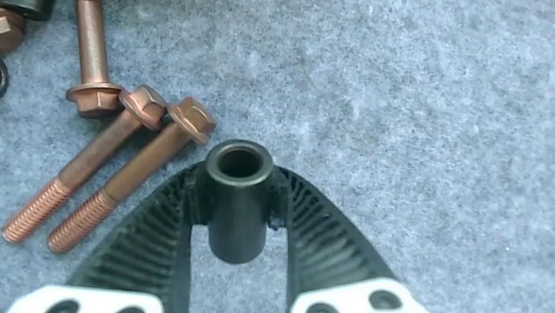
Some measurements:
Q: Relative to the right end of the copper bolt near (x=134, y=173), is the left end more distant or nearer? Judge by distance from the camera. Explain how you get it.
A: Ends: left (x=51, y=250); right (x=205, y=109)
Axis, right to left (right, down, forward): [-0.74, 0.67, 0.10]
Result: more distant
